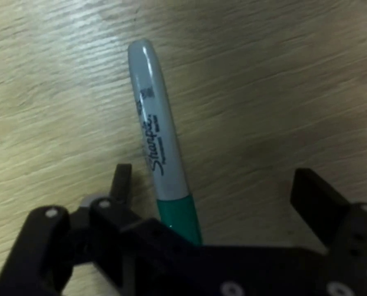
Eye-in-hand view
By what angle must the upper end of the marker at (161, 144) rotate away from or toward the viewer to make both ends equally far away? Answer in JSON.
{"turn": "away", "degrees": 6}
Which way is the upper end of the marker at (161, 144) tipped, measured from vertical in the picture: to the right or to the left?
left
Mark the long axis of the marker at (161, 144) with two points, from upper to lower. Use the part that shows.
(137, 40) and (184, 247)
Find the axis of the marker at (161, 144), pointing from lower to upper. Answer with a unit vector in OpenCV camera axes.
(-0.21, -0.97, -0.12)
